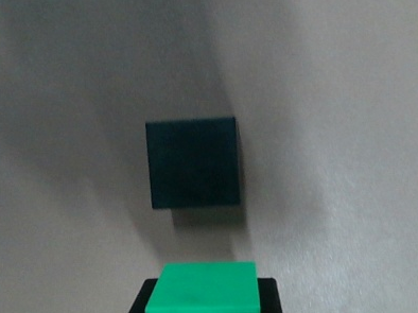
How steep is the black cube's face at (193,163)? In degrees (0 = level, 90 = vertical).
3 degrees
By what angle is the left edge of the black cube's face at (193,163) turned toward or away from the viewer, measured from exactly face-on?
away by 5 degrees
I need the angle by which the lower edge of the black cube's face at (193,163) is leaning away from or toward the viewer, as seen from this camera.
away by 5 degrees
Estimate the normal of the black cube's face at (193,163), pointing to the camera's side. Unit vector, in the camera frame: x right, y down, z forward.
[-0.05, 0.07, -1.00]
